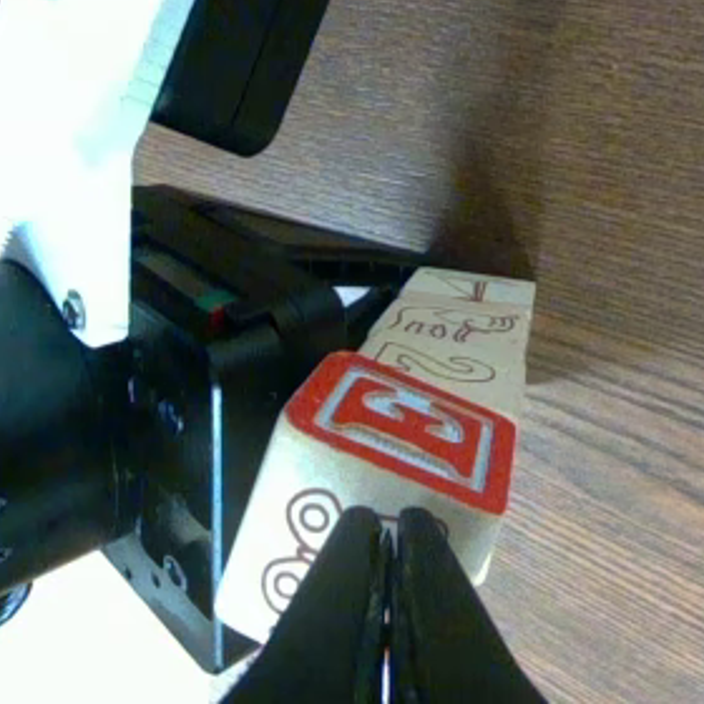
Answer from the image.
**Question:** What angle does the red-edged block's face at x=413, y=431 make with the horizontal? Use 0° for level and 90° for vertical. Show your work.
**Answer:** Normal (right, down, forward): [0.28, -0.82, -0.49]
Up: [-0.60, 0.23, -0.77]
Result: 89°

